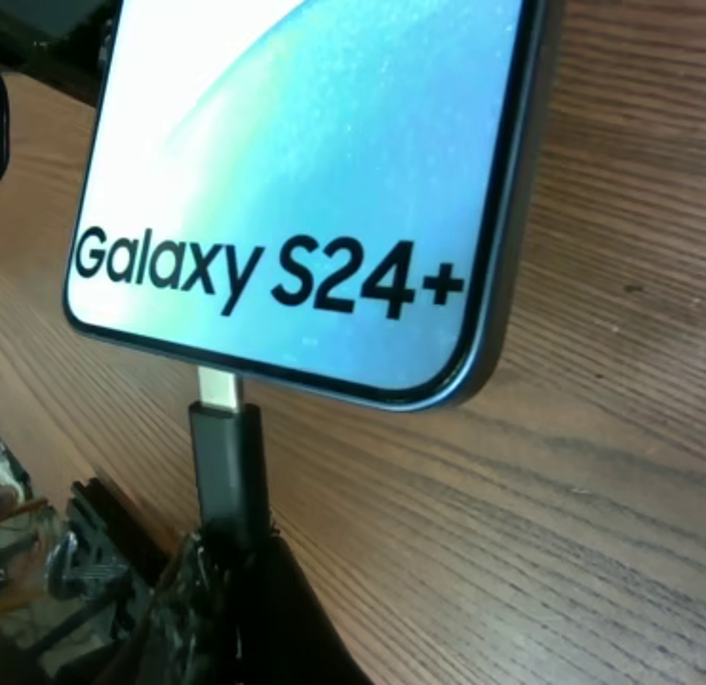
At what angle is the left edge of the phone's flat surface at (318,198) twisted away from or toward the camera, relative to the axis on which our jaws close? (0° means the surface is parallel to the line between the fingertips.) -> away by 37 deg
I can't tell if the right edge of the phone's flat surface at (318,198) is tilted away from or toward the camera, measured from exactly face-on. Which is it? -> toward
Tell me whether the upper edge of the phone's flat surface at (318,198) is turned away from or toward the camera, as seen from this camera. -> away
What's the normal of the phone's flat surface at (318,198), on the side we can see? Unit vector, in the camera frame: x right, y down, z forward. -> x=-0.47, y=-0.11, z=-0.88
